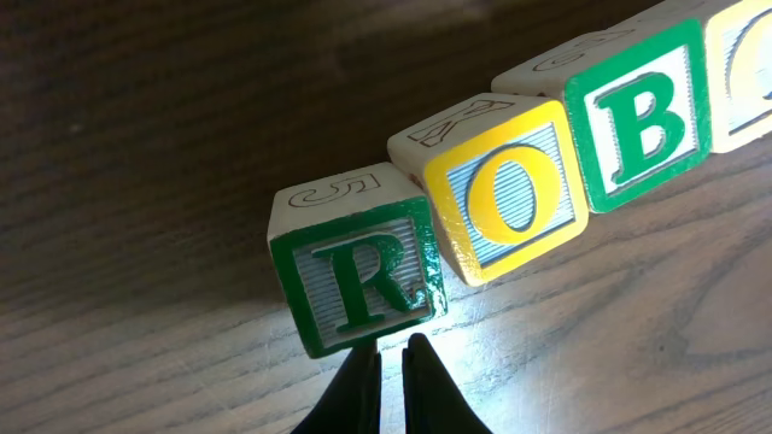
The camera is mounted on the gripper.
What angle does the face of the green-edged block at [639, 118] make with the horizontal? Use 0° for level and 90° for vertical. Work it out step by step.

Normal (right, down, forward): x=0.20, y=0.31, z=-0.93
Up: x=0.21, y=0.32, z=-0.92
Result: 1 deg.

